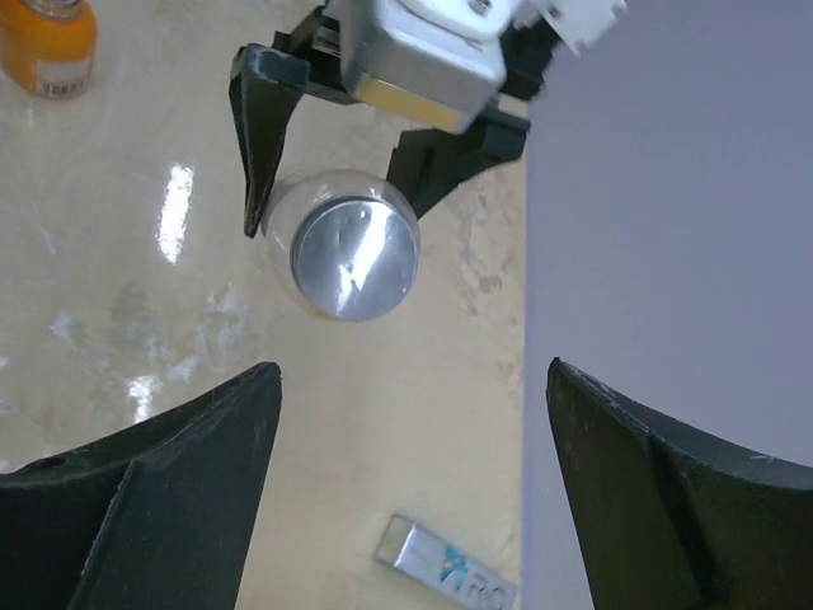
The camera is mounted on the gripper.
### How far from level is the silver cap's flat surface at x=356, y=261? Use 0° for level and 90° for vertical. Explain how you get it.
Normal (right, down, forward): x=0.32, y=0.32, z=-0.89
Up: x=0.59, y=-0.16, z=-0.79
Result: 33°

